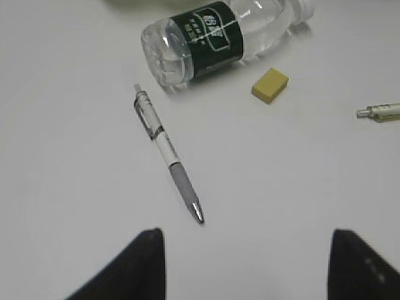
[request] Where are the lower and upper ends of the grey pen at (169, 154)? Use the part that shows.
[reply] (203, 222) and (133, 85)
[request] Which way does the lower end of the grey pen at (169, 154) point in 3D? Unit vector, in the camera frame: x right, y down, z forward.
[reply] [0.43, 0.77, -0.47]
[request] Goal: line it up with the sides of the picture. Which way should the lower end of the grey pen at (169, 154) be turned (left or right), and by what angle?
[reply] turn it 27 degrees left
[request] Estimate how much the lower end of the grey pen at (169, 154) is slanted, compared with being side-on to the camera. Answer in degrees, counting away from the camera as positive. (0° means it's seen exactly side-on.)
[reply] -31
